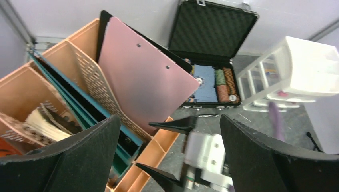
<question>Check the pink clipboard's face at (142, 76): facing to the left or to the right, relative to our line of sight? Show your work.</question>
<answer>Normal (right, down, forward): (-0.39, 0.60, -0.70)
Result: Left.</answer>
